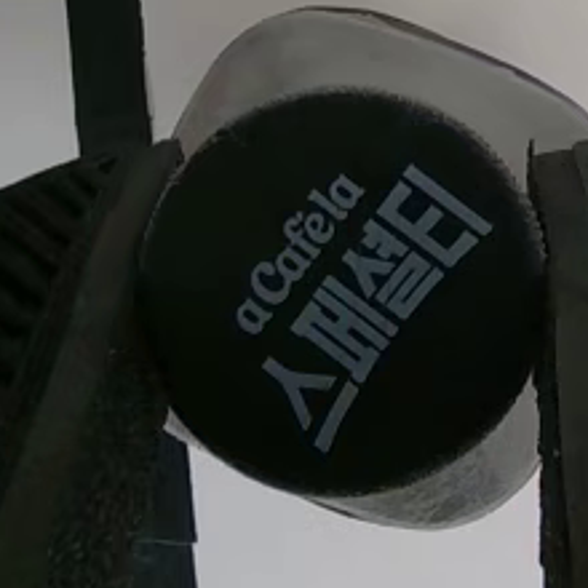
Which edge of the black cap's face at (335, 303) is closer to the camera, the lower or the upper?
upper
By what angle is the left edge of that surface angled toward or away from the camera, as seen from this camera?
7 degrees away
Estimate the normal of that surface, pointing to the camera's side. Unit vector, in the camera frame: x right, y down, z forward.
[-0.16, 0.18, -0.97]
